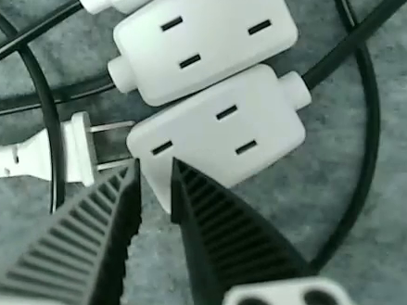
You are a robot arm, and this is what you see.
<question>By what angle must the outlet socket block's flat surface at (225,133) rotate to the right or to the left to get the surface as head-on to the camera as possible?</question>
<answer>turn it left by 4 deg</answer>
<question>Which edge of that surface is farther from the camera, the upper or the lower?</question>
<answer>lower</answer>
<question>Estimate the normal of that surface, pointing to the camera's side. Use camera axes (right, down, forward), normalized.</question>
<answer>x=0.02, y=0.28, z=-0.96</answer>
